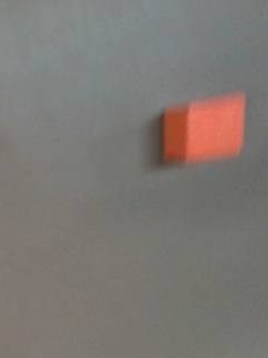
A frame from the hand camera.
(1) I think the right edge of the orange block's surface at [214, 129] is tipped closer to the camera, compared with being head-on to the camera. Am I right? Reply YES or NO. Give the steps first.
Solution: Normal (right, down, forward): (0.36, 0.08, -0.93)
Result: NO
